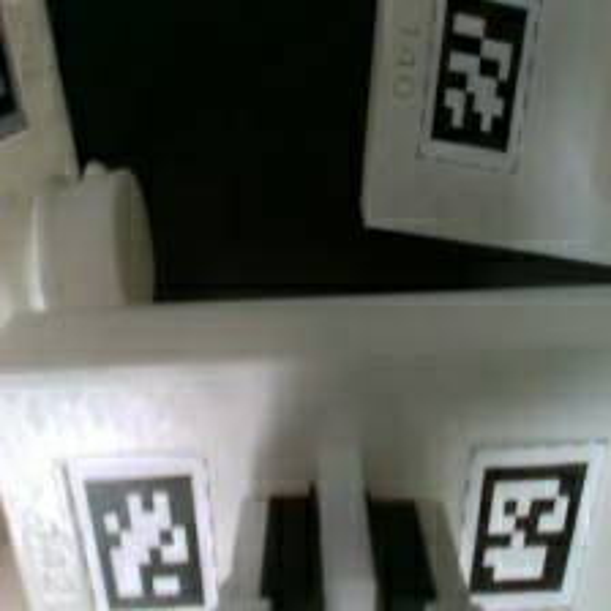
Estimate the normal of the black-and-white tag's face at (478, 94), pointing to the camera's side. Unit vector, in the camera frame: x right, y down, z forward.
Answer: x=-0.01, y=0.36, z=-0.93
